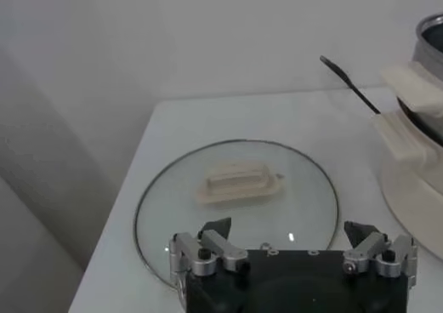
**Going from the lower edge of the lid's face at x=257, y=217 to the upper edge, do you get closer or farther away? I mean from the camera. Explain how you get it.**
Normal (right, down, forward): (-0.14, -0.76, -0.64)
Result: farther away

